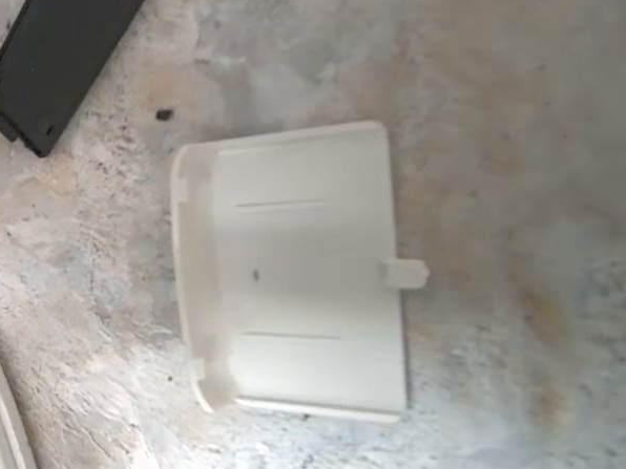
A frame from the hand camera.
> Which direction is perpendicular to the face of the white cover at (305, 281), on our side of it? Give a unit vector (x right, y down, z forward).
x=-0.22, y=0.15, z=-0.96
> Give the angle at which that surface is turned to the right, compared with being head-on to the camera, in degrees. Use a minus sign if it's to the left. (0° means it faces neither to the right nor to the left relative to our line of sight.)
-14
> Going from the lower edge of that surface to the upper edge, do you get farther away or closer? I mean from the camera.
closer
